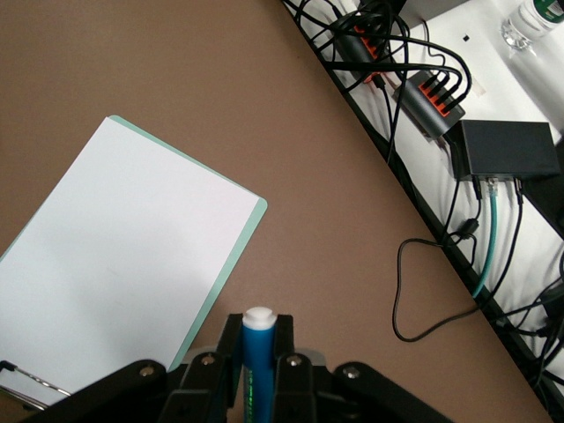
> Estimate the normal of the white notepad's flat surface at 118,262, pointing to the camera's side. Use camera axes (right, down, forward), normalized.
x=0.18, y=-0.20, z=-0.96
